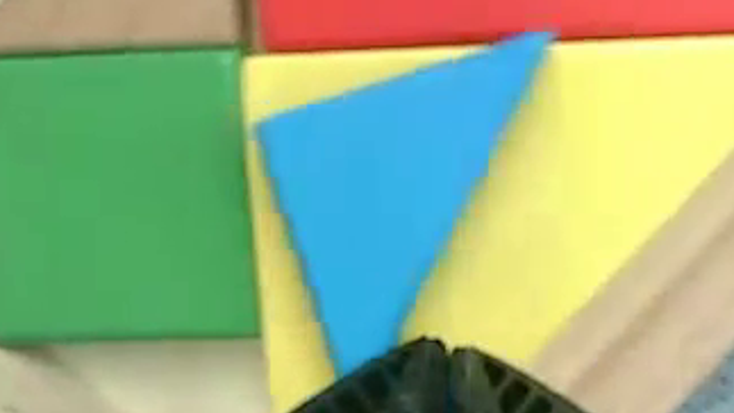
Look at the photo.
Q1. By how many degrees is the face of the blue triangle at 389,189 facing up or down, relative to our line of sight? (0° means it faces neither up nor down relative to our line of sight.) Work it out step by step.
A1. Normal (right, down, forward): x=-0.21, y=0.17, z=-0.96
Result: Down by 9 degrees.

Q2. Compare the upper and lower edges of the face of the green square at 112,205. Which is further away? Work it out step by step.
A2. Normal (right, down, forward): x=-0.22, y=0.15, z=-0.97
Result: Lower.

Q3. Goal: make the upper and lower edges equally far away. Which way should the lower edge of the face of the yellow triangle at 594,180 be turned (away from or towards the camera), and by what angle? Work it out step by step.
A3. Normal (right, down, forward): x=-0.23, y=0.17, z=-0.96
Result: Turn it towards the camera by 9 degrees.

